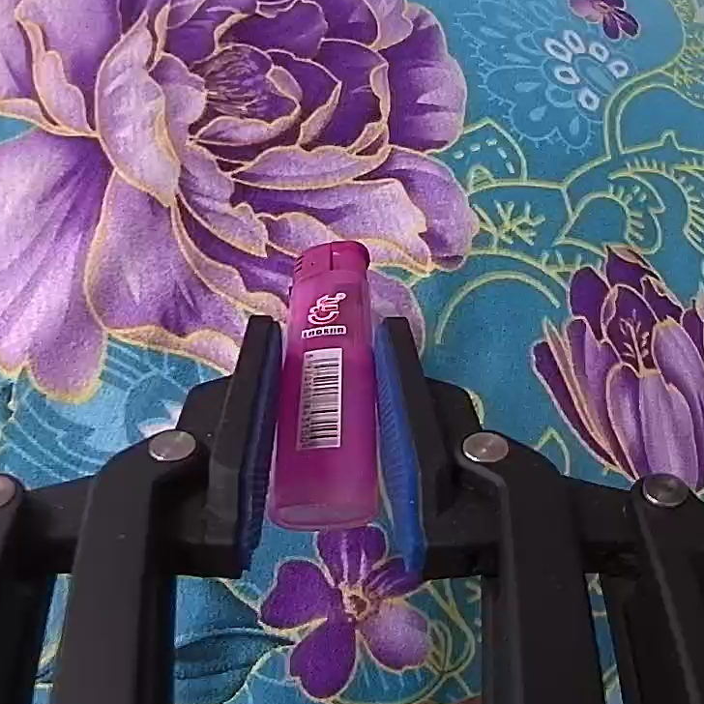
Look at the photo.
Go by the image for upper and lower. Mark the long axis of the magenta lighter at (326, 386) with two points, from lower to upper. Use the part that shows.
(322, 530) and (330, 240)

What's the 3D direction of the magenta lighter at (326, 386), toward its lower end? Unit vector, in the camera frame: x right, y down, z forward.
(0.01, 0.79, -0.61)

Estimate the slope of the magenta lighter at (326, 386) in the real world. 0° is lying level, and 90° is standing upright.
22 degrees

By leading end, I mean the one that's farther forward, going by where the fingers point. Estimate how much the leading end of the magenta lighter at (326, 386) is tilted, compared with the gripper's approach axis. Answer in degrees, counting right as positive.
2

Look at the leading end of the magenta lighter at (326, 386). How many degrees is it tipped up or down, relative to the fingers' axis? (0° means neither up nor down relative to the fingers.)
up by 20 degrees

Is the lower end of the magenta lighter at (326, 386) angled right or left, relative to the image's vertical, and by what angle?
left by 2 degrees

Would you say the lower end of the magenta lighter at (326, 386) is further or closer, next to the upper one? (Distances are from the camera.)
closer

